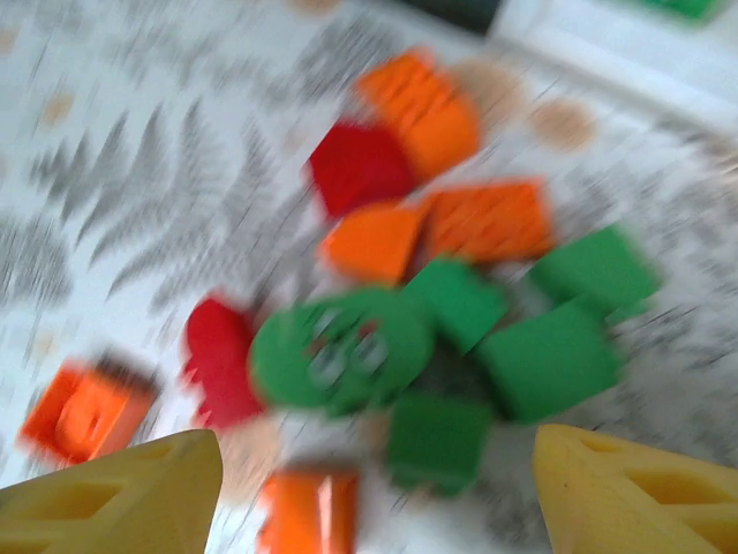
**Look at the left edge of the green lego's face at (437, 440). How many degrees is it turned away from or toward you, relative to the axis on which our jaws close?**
4° away

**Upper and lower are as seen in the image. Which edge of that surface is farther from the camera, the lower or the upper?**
lower

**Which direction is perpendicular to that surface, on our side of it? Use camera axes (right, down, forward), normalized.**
x=-0.07, y=0.10, z=-0.99

